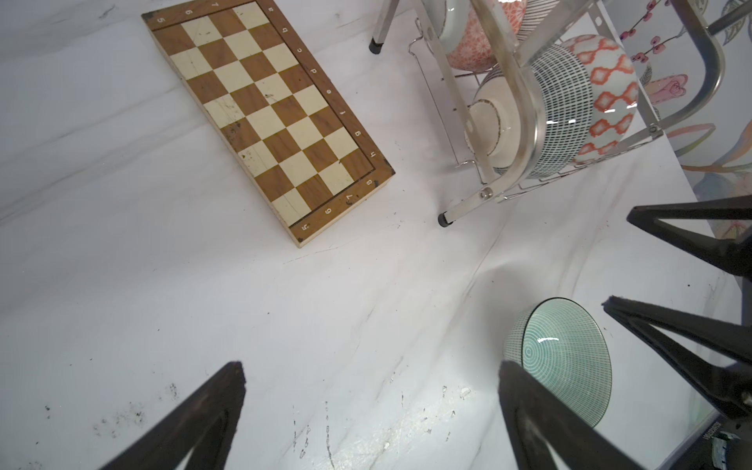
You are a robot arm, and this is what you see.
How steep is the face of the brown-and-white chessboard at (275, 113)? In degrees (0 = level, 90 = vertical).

0 deg

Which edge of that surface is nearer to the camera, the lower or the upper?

Lower

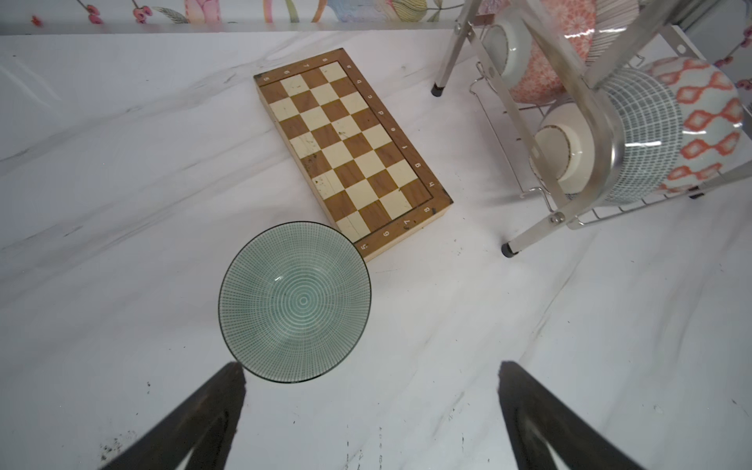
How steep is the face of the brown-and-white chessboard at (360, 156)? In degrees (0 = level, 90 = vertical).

0 deg

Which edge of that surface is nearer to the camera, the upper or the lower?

Lower

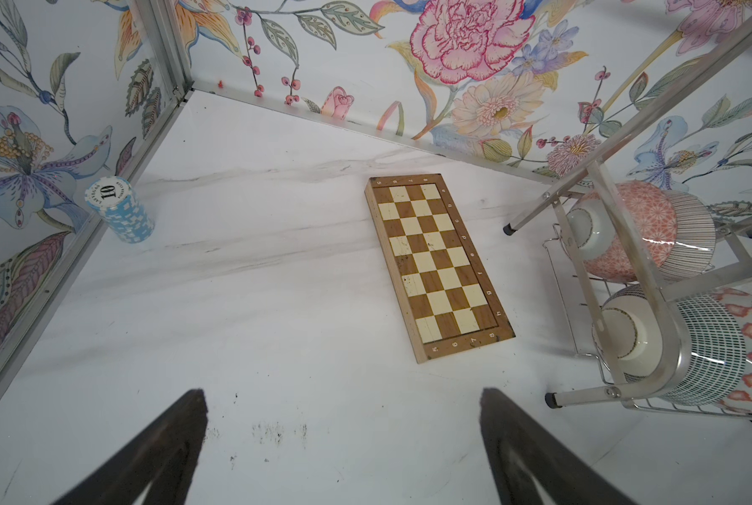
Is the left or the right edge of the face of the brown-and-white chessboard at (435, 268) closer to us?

Left

